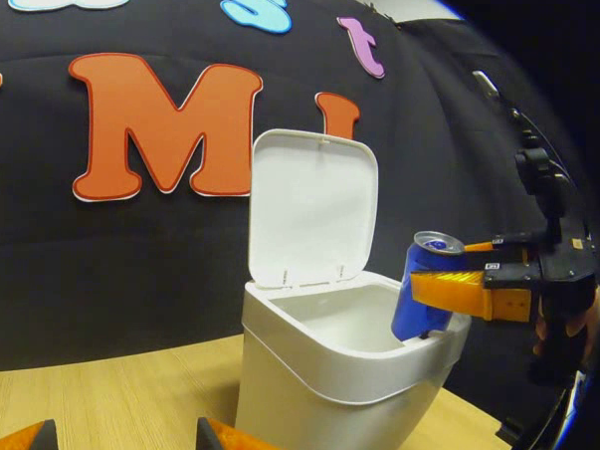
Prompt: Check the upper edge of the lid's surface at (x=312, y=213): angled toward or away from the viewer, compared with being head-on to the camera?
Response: toward

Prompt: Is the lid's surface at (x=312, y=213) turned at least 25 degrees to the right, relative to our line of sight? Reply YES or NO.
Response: YES

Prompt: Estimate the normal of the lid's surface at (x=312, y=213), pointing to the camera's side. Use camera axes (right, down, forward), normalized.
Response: x=0.56, y=0.16, z=-0.81

